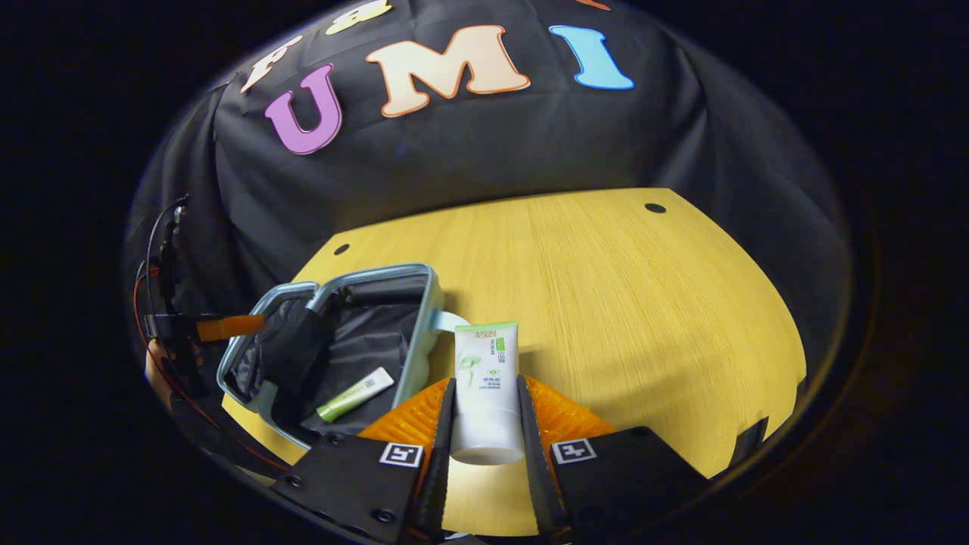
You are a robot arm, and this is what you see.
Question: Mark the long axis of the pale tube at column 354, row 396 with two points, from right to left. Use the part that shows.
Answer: column 387, row 373 and column 321, row 418

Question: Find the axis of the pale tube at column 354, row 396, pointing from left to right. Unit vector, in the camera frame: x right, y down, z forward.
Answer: x=0.69, y=-0.50, z=0.52

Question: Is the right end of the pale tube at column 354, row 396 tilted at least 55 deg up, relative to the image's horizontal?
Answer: No

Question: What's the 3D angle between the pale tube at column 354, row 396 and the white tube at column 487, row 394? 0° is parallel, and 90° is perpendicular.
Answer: 45 deg

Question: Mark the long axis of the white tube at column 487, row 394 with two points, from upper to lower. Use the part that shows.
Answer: column 487, row 322 and column 488, row 464

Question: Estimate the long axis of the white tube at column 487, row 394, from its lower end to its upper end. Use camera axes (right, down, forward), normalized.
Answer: x=0.00, y=-0.48, z=0.88

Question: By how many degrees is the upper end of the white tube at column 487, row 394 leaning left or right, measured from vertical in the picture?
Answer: 1 deg left

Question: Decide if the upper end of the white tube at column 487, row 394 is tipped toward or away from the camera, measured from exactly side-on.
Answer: Away from the camera

